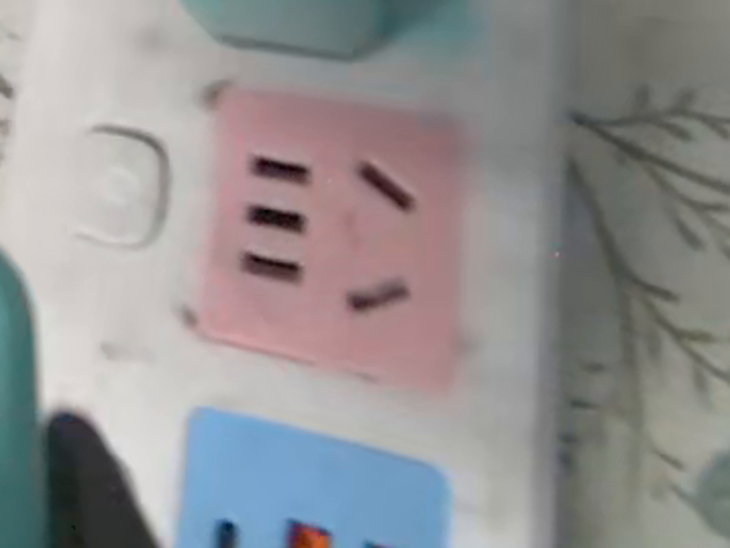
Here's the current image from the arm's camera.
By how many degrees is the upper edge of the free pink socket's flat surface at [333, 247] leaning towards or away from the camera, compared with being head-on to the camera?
away from the camera by 3 degrees
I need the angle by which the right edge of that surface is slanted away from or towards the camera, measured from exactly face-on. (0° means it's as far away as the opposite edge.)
towards the camera by 6 degrees
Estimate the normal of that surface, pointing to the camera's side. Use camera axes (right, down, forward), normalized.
x=-0.08, y=-0.04, z=-1.00
